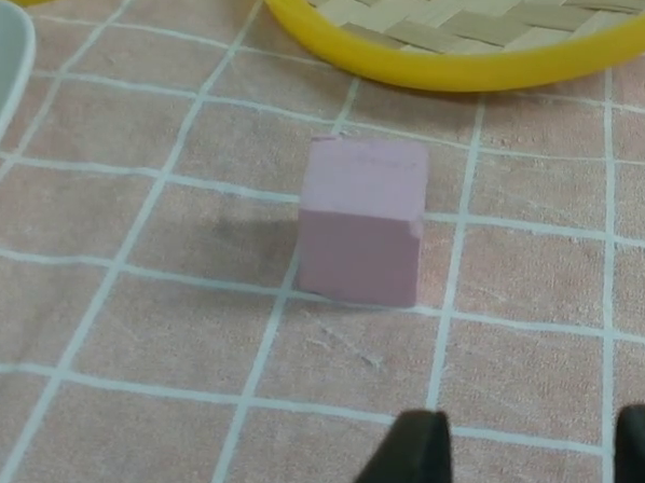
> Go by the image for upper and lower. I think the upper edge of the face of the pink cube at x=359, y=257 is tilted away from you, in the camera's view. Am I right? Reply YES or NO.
NO
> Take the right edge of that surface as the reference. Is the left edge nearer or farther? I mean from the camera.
Farther.
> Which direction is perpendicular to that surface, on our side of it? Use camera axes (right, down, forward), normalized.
(-0.21, 0.69, -0.69)
